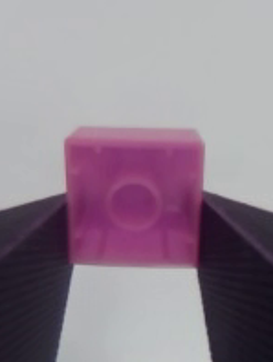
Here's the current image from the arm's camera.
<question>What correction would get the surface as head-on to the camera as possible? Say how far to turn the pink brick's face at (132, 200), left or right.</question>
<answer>turn it 2 degrees right</answer>
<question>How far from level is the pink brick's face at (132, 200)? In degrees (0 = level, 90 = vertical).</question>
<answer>7 degrees</answer>
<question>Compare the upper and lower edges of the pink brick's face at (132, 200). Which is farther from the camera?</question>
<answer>lower</answer>
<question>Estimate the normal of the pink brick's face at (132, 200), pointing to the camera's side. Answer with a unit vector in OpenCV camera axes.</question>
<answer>[-0.03, 0.27, -0.96]</answer>
